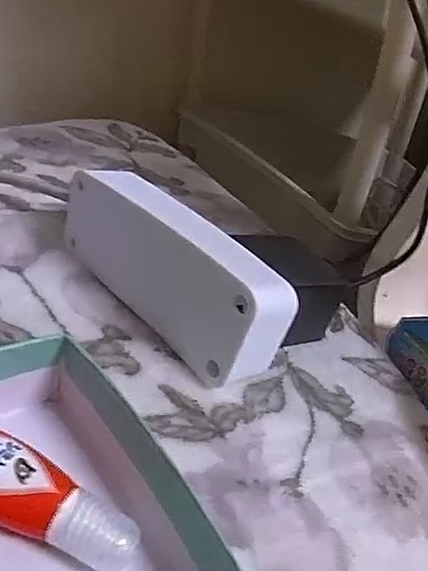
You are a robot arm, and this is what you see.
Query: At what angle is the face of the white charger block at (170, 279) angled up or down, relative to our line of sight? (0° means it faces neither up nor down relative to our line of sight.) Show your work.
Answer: Normal (right, down, forward): x=-0.66, y=0.09, z=-0.75
Result: 8° down
